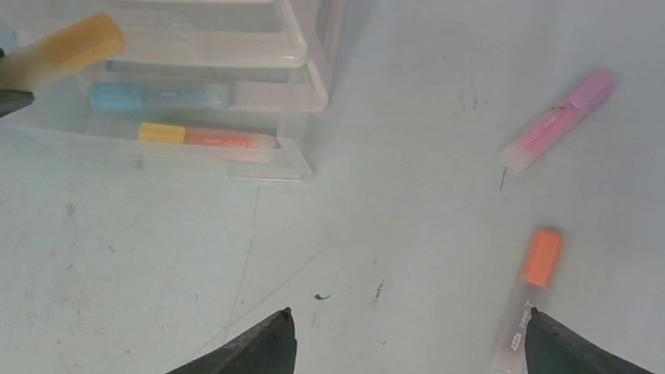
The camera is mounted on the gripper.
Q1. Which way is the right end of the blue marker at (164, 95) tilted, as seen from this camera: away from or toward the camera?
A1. Toward.

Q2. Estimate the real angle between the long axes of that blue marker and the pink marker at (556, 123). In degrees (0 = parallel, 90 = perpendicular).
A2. 39 degrees.

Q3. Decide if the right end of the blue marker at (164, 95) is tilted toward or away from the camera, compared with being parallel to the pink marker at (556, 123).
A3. Toward.

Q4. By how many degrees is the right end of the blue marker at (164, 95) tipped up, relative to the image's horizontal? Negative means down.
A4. 0

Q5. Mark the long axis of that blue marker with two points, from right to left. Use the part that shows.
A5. (232, 96) and (89, 95)

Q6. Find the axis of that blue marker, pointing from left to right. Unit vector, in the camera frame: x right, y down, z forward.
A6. [1.00, -0.02, -0.09]

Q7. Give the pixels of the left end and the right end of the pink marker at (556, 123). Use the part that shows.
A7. (505, 166) and (612, 76)

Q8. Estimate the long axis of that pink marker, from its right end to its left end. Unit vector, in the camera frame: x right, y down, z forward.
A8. [-0.76, 0.65, -0.01]

